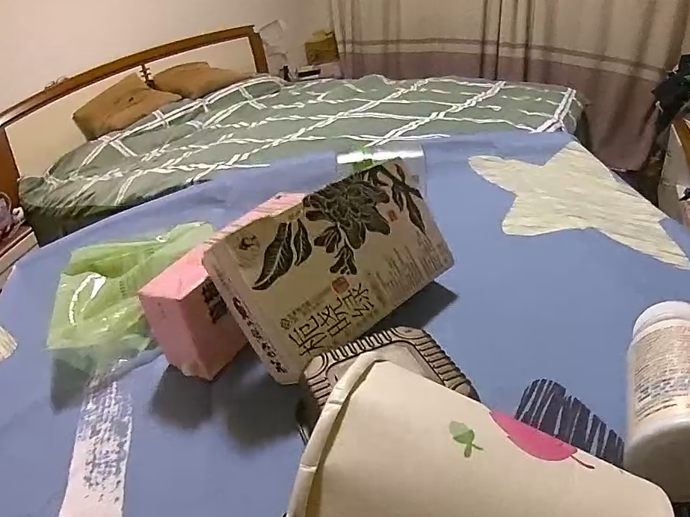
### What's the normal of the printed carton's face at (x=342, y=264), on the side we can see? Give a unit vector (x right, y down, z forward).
(0.52, -0.29, -0.80)

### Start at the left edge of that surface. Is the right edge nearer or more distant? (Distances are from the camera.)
more distant

